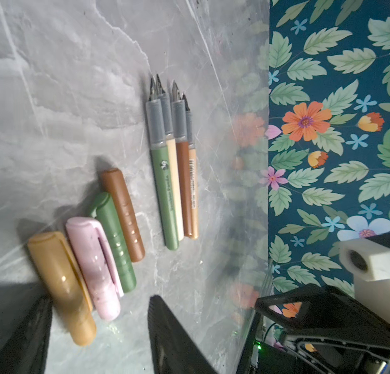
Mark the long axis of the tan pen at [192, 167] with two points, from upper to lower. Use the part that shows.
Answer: [187, 94] and [196, 239]
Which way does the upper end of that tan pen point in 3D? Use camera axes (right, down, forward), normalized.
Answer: x=-0.06, y=-0.99, z=-0.12
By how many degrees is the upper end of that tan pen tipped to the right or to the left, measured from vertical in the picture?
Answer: Left by 3°
